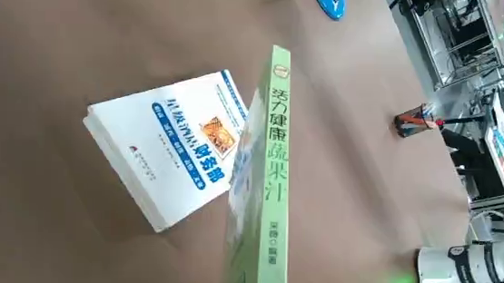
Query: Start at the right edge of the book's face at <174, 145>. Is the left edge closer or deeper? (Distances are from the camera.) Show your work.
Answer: Normal (right, down, forward): [0.61, -0.35, -0.71]
Result: closer
